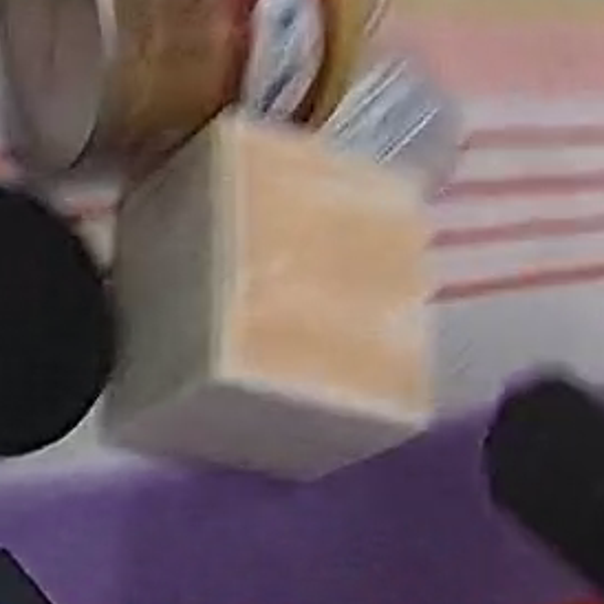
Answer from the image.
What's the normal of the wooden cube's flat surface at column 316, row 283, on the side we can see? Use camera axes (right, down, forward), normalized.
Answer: x=0.58, y=-0.27, z=-0.77
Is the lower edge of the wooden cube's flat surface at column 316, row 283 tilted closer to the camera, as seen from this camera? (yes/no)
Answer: Yes.
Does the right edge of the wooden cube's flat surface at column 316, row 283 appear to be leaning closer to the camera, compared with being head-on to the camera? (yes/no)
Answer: No.
